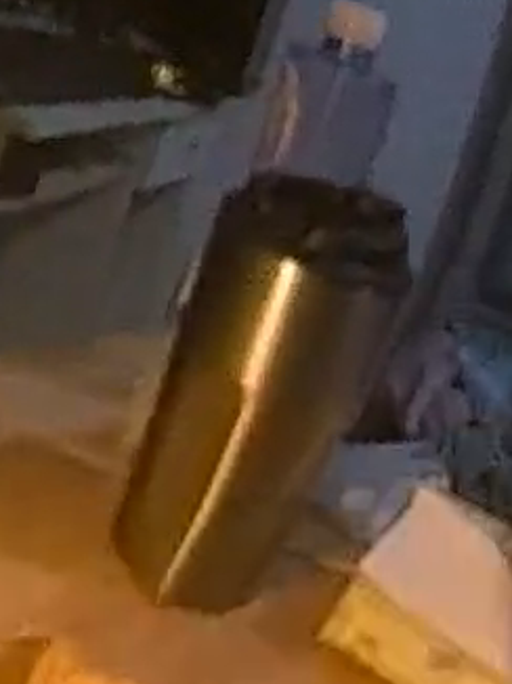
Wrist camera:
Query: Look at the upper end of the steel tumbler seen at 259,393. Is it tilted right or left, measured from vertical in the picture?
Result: Right
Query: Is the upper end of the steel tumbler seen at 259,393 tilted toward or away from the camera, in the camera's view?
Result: Toward
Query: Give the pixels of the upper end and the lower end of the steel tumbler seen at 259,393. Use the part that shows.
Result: 339,176 and 161,603
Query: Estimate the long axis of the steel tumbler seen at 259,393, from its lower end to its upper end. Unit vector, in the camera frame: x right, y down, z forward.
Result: x=0.36, y=-0.88, z=-0.31
